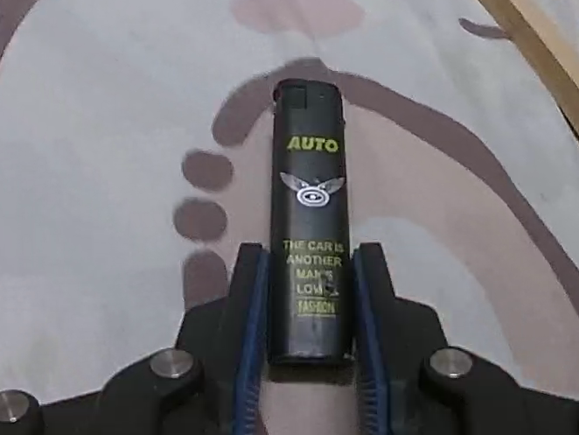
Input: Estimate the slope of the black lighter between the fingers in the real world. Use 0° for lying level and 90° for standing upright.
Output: 2 degrees
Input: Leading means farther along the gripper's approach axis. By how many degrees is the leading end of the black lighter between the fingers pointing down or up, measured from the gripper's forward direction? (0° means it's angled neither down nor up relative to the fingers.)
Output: up by 39 degrees
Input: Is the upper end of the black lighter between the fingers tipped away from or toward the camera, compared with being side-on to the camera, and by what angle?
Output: away by 27 degrees
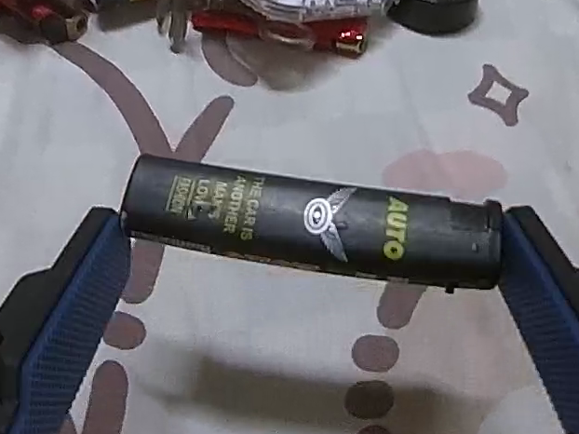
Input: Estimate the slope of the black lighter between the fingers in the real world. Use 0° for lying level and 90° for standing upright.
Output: 2 degrees
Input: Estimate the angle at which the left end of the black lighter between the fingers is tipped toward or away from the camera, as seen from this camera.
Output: away by 3 degrees
